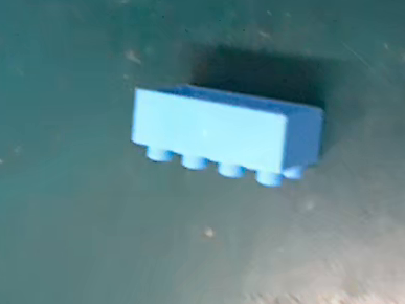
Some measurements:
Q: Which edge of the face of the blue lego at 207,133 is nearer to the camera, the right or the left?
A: right
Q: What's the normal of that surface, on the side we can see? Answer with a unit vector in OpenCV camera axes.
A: (-0.55, 0.06, -0.83)
